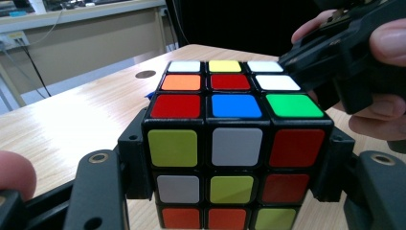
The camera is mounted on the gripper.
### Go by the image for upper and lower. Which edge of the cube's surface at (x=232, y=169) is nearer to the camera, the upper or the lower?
the upper edge

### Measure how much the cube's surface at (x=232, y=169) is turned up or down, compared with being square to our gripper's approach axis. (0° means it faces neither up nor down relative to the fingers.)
down by 9°

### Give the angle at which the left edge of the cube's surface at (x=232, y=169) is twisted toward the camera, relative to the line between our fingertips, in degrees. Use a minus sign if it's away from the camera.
0

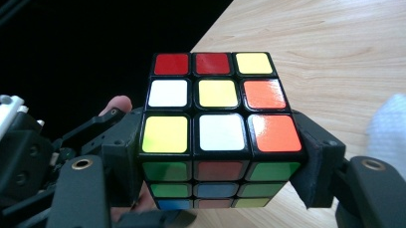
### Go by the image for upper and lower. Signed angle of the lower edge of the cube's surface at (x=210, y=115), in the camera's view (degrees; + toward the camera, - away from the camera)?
34

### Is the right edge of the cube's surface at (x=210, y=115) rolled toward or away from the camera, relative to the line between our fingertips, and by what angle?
0°

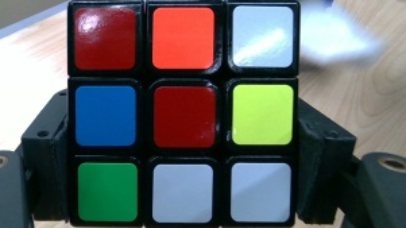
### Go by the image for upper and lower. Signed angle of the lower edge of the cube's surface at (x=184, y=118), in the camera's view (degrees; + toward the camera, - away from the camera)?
-9

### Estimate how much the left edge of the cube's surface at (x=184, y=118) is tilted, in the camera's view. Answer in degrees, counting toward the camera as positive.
5

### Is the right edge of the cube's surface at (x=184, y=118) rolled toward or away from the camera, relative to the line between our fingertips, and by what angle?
toward the camera by 3°

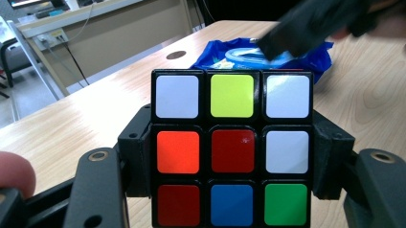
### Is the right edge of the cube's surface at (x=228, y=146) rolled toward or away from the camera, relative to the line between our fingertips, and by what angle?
toward the camera by 3°

